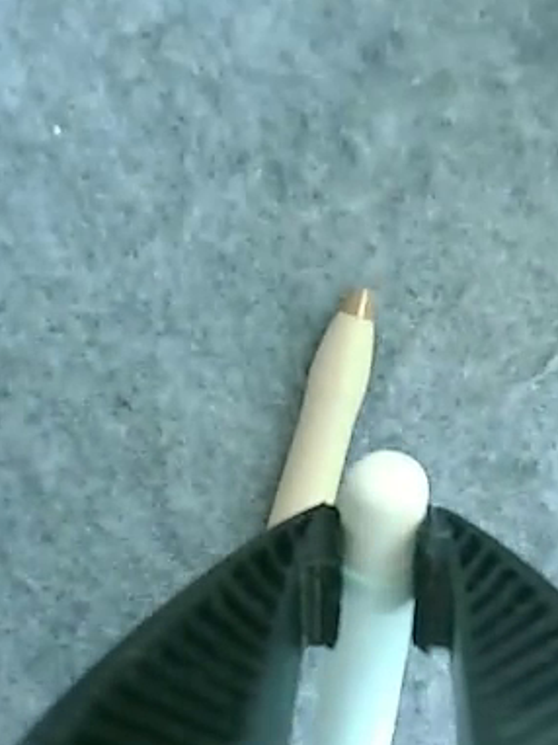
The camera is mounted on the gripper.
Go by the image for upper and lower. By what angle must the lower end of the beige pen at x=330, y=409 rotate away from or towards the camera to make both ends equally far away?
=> Turn it 10° towards the camera
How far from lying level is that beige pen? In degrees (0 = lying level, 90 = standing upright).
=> 2°
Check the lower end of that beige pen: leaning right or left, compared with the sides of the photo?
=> Left
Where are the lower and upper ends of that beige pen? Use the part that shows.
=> x=294, y=532 and x=365, y=289
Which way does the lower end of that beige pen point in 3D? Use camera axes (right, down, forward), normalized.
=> x=-0.26, y=0.95, z=0.14
